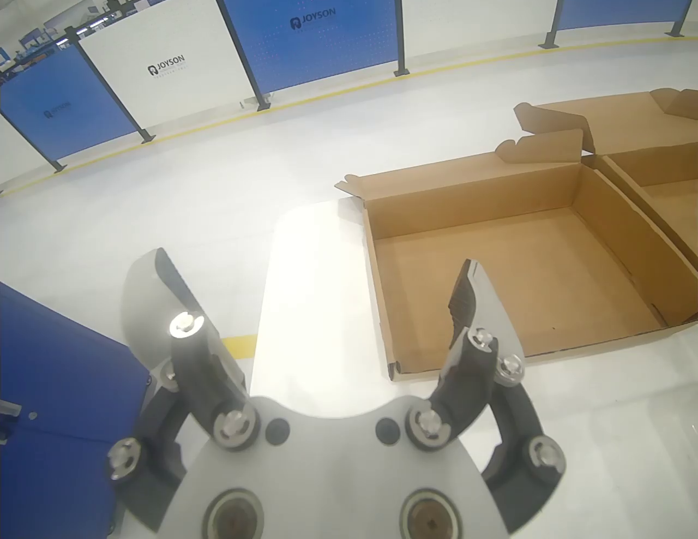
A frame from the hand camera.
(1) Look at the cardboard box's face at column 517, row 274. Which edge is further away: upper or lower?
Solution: The upper edge
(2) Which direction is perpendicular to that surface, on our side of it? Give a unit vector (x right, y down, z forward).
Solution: [-0.17, -0.58, -0.80]
